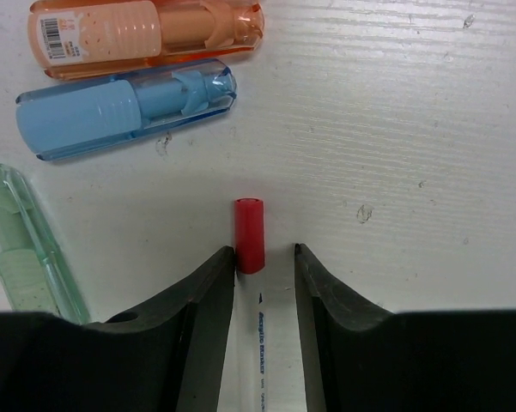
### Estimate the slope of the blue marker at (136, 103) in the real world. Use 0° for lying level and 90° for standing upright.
4°

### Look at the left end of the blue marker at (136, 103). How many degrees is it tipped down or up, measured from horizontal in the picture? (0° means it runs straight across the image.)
15° down

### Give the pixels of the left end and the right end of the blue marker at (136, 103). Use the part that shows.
(21, 134) and (234, 77)

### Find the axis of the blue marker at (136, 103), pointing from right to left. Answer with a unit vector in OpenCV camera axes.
x=-0.97, y=0.25, z=0.07

